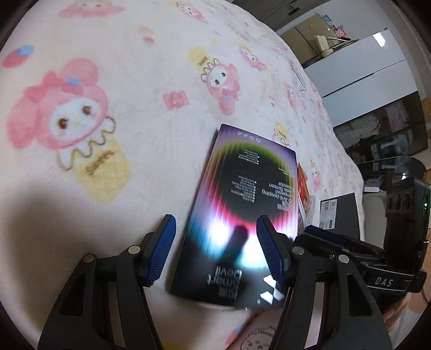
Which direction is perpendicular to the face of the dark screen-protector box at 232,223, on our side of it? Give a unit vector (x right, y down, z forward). (0.27, -0.44, -0.85)
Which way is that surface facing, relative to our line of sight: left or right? right
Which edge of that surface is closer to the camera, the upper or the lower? lower
